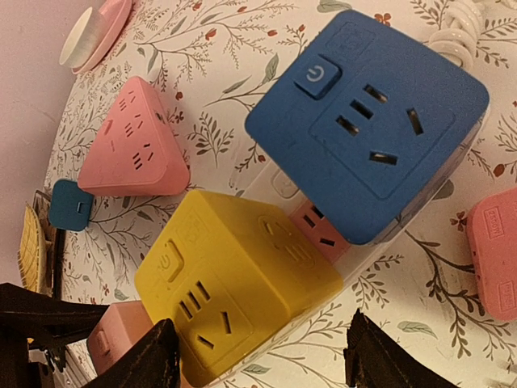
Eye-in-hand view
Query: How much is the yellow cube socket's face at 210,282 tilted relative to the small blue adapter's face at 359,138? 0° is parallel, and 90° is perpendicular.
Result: 1 deg
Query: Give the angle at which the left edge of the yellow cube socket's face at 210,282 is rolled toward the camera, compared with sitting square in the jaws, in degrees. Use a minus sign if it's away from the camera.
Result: -31
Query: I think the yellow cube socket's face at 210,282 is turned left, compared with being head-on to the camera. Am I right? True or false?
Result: true
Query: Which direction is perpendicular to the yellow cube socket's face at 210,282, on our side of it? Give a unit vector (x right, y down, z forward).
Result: x=-0.52, y=-0.15, z=-0.84
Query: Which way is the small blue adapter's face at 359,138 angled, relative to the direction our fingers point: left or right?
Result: left
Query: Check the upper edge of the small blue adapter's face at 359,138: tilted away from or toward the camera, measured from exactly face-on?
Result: away
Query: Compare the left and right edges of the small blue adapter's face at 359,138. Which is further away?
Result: left
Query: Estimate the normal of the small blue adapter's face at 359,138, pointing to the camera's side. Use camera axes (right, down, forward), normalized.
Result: x=-0.51, y=-0.14, z=-0.85
